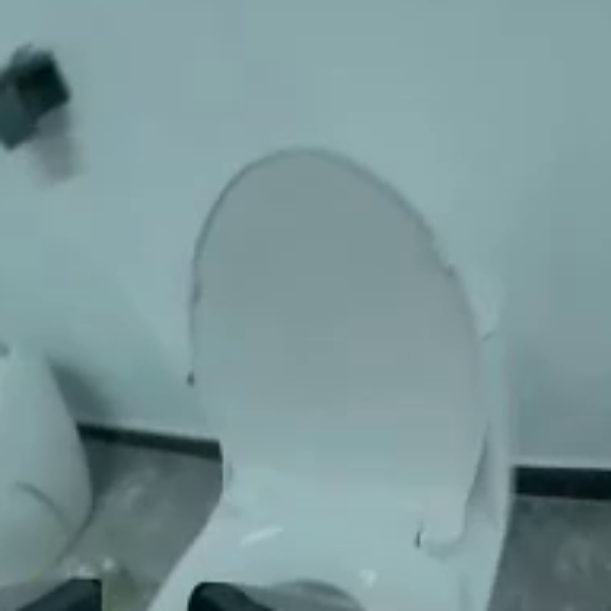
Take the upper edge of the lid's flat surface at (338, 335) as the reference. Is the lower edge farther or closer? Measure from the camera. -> Farther.
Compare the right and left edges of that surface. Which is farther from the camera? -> Left.
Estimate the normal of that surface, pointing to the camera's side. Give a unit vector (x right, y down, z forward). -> x=-0.37, y=0.31, z=-0.88
